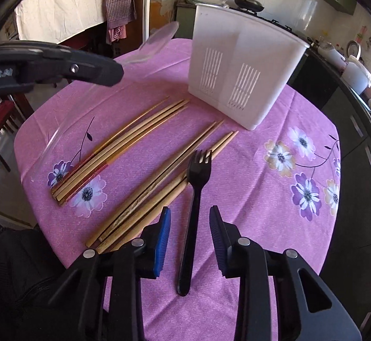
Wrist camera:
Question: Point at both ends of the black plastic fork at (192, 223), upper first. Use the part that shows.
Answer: (202, 148) and (181, 296)

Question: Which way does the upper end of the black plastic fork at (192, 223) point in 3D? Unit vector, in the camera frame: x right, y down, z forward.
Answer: (0.15, -0.90, 0.40)

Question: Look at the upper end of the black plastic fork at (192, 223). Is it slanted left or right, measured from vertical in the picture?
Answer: Right

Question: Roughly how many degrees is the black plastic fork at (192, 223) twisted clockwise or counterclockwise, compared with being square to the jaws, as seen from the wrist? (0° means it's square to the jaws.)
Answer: Clockwise by 10 deg

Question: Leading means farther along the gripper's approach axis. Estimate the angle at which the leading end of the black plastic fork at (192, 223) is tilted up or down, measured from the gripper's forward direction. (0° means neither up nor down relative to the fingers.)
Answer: Up by 52 deg

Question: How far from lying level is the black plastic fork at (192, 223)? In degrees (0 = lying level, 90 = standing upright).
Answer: 4 deg

